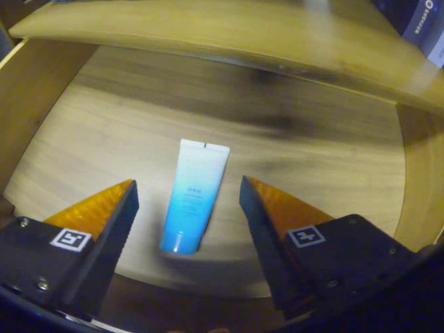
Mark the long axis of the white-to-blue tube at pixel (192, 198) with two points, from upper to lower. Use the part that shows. (205, 143) and (178, 253)
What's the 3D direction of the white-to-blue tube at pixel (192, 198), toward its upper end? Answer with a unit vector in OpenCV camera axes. x=0.14, y=-0.95, z=0.30
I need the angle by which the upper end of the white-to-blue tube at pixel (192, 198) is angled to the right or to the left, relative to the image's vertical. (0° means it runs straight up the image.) 14 deg right
